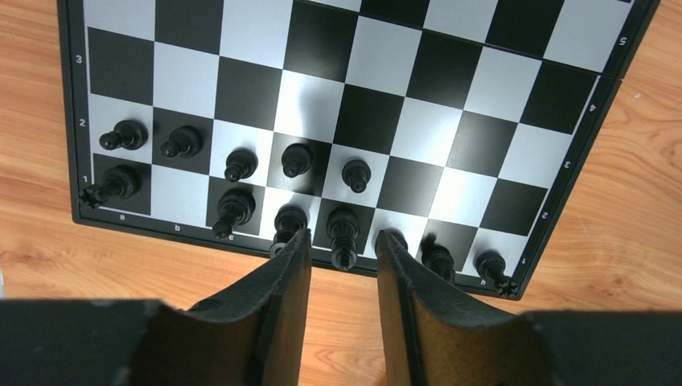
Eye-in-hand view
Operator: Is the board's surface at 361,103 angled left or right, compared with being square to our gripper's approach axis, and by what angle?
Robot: Right by 1 degree.
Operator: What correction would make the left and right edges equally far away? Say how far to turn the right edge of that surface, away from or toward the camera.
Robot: Turn it toward the camera by 3 degrees.
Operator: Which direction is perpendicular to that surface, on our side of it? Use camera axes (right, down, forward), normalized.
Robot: [0.00, 0.35, -0.94]
